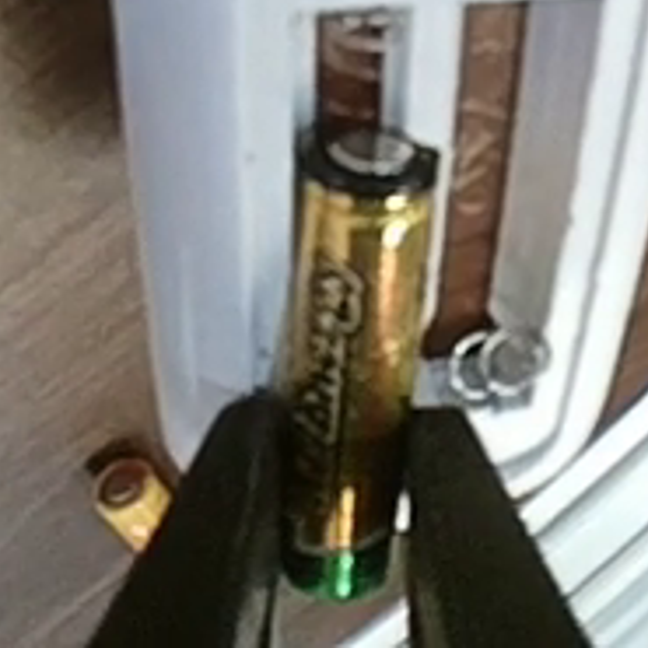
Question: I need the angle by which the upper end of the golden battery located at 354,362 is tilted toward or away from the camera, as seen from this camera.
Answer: toward the camera by 40 degrees

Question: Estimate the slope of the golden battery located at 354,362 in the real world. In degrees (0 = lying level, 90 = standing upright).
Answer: 1 degree

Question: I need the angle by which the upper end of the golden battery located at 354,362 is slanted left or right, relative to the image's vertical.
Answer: right by 5 degrees

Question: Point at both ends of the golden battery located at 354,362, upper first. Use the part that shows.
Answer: 371,127 and 334,598

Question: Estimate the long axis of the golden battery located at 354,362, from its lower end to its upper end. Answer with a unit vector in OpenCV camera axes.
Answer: [0.05, -0.81, -0.59]

